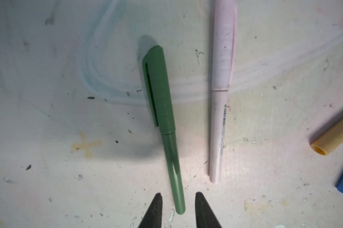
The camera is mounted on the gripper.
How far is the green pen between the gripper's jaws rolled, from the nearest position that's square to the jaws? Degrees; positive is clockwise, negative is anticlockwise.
-10
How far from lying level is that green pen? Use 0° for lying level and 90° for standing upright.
1 degree
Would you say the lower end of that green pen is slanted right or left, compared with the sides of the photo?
right
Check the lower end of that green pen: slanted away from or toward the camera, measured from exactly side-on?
away
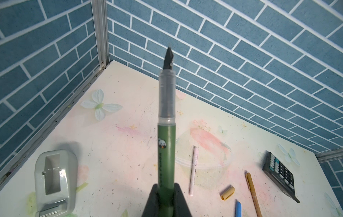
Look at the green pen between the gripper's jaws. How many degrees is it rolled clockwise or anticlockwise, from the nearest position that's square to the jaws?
clockwise by 1 degree
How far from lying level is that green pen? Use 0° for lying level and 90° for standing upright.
35 degrees
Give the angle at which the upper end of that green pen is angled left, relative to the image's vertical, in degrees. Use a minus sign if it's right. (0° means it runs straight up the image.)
-1
